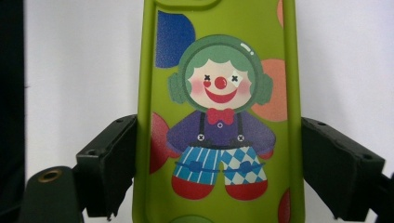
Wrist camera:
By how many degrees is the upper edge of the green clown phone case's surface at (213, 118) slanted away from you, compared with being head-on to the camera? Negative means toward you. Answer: 5
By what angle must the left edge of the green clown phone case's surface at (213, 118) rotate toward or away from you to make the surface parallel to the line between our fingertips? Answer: Turn it 2° toward me.
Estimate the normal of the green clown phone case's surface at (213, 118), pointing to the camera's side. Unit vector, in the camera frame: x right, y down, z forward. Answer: [-0.04, -0.13, -0.99]
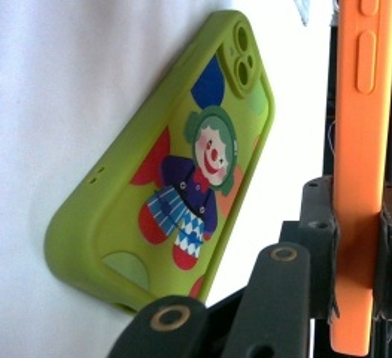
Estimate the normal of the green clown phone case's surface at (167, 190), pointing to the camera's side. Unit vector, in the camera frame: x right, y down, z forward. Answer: [0.83, 0.04, -0.55]
